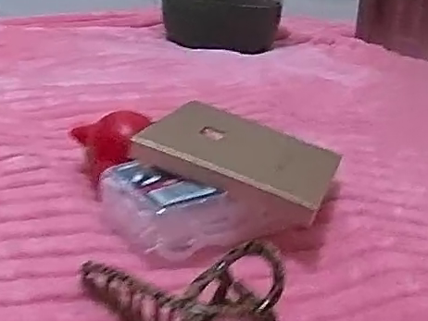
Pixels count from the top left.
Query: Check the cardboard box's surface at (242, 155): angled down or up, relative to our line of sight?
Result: up
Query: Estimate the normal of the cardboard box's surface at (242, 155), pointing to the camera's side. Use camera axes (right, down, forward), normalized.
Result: x=0.26, y=-0.89, z=-0.37
